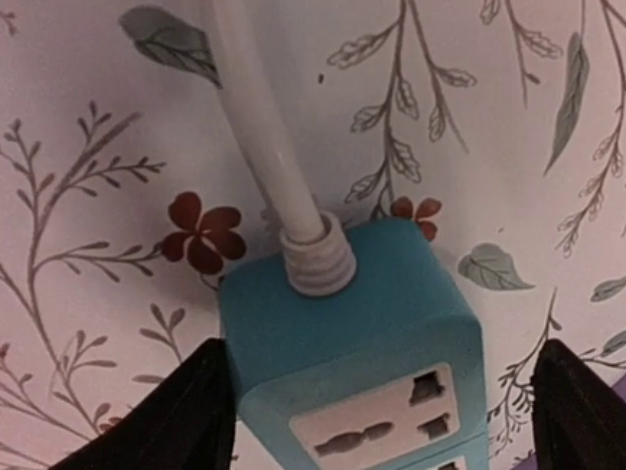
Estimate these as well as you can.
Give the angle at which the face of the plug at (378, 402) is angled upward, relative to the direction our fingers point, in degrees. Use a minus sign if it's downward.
2
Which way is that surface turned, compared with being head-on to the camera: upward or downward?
down
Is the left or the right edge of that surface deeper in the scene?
right
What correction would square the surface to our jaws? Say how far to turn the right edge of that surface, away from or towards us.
turn it 18 degrees towards us
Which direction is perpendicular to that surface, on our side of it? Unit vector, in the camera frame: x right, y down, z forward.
[0.19, 0.58, -0.79]
